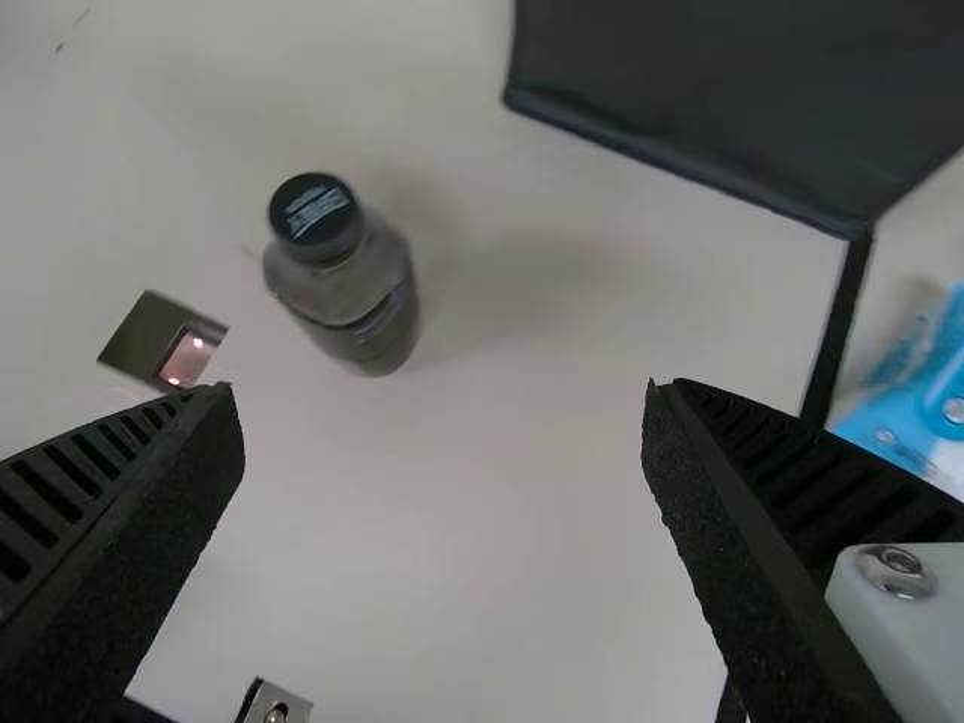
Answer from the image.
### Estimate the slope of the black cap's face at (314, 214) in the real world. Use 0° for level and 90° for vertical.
2°.

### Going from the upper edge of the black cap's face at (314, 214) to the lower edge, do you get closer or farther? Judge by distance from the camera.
Closer.

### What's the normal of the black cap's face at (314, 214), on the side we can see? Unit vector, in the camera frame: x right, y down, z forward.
x=0.04, y=-0.28, z=-0.96

